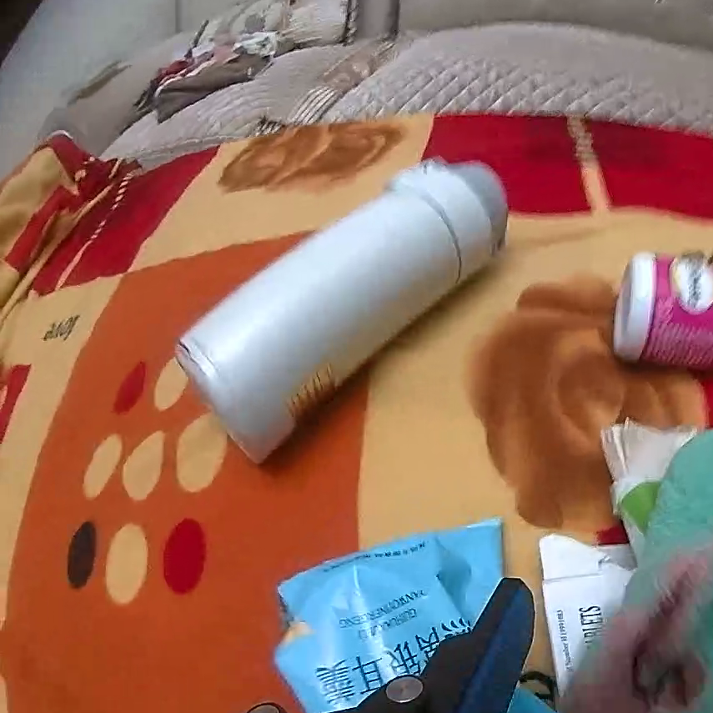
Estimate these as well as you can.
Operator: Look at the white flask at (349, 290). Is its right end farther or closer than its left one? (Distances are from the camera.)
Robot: farther
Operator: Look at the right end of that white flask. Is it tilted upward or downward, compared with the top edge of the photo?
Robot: up
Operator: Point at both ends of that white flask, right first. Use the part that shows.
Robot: (503, 184) and (213, 419)
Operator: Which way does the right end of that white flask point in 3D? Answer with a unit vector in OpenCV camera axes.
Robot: [0.71, -0.62, 0.33]
